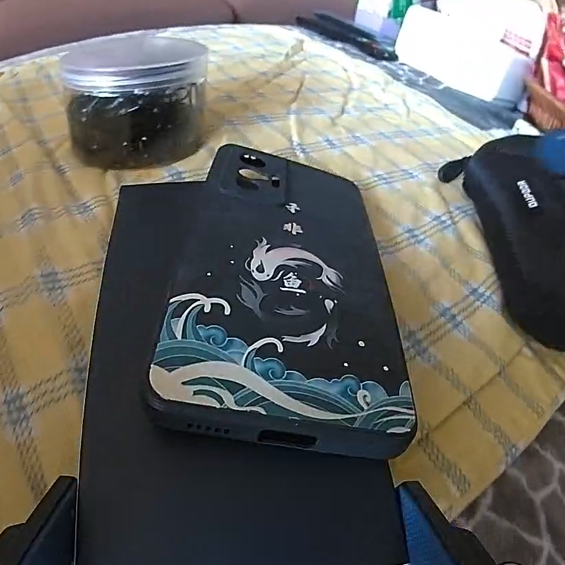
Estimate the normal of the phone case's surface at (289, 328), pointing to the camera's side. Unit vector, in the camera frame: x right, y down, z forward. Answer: x=0.21, y=-0.74, z=-0.64
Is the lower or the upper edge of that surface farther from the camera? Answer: Upper
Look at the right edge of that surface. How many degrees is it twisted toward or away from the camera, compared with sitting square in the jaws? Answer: 7° away
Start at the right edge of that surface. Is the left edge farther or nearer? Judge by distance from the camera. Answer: Nearer
